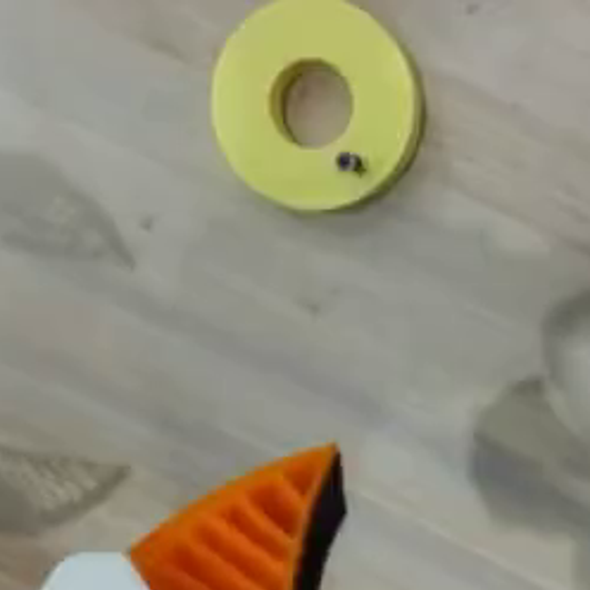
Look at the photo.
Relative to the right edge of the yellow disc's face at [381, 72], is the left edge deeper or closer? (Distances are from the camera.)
Deeper
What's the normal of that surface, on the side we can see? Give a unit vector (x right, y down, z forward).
[-0.35, 0.02, -0.94]
